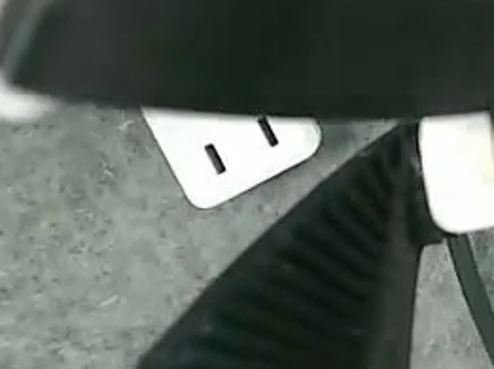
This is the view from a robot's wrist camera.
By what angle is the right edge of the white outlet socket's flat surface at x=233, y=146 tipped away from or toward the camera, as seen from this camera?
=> 5° toward
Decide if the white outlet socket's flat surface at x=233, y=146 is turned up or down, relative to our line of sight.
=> down
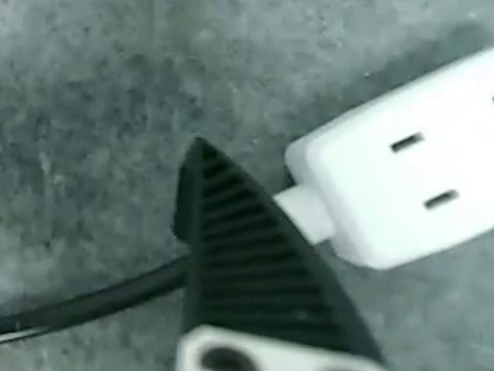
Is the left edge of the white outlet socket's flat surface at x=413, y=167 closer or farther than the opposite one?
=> closer
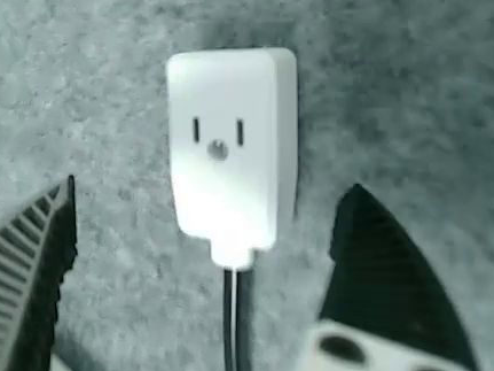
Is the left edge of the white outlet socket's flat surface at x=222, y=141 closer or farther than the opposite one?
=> farther
